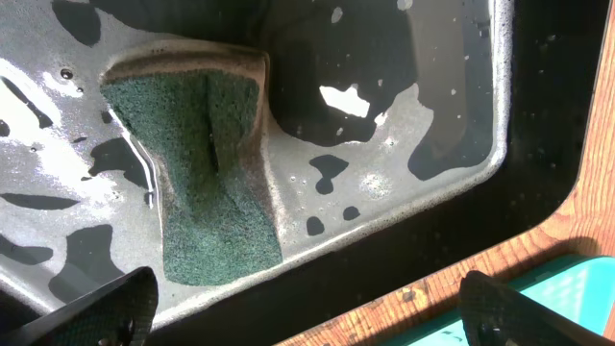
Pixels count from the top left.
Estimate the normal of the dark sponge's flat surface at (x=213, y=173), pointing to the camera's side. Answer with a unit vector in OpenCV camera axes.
[0.29, 0.52, -0.80]
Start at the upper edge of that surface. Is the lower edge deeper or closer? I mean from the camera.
deeper
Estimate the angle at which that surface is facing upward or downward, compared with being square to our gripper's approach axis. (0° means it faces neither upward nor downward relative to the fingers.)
down by 7°
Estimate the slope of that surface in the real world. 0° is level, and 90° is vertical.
4°
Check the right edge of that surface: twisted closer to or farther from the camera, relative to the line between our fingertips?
farther
